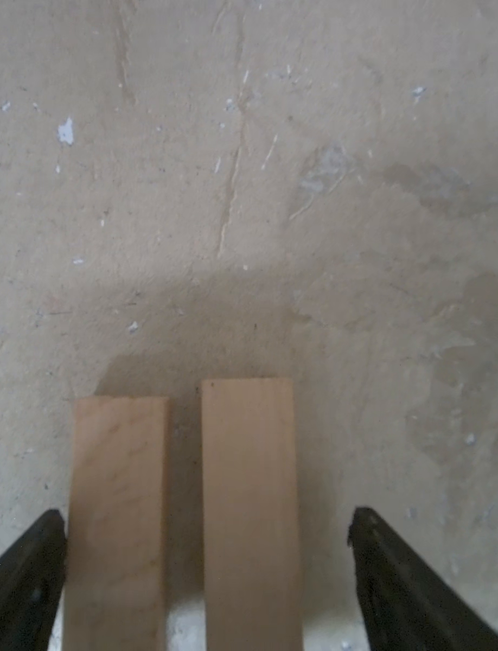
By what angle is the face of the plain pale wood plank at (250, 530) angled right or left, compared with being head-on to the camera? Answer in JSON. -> {"direction": "right", "degrees": 7}
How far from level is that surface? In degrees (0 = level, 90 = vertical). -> 1 degree
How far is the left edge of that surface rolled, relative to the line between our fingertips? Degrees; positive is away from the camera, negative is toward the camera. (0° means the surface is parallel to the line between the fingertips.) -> 1
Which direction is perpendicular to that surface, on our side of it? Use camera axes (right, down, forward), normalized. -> x=0.11, y=-0.14, z=-0.98
